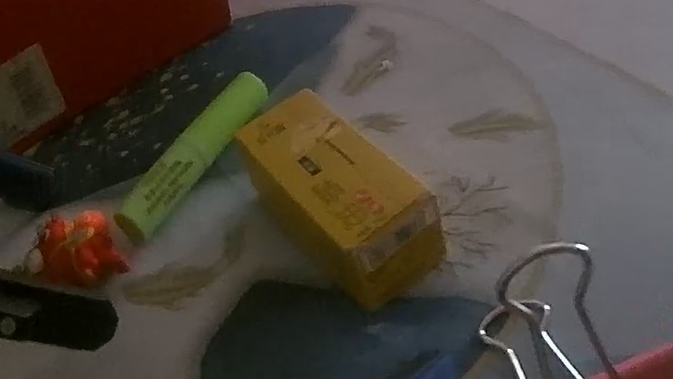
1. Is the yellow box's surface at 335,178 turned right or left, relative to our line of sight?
left
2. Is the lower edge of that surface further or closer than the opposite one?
closer
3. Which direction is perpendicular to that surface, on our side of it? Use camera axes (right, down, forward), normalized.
(-0.26, -0.67, -0.69)
